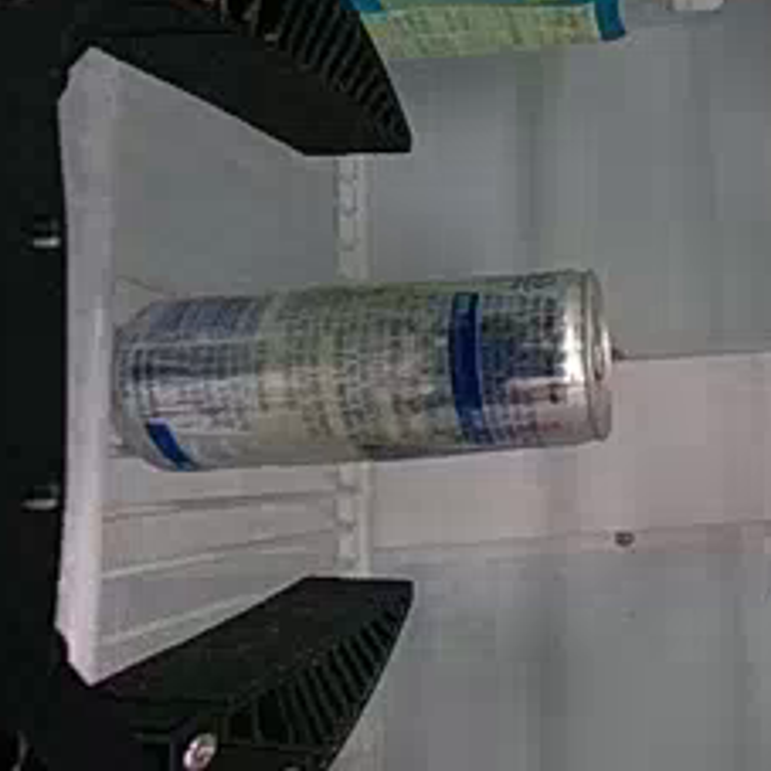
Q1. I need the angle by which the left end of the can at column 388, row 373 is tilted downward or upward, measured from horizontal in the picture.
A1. 4 degrees down

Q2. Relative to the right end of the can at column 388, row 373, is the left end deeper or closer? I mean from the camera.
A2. deeper

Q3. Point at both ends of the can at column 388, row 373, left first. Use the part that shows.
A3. column 111, row 394 and column 611, row 357

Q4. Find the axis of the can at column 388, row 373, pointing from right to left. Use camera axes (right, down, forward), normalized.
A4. (-0.93, 0.07, 0.35)

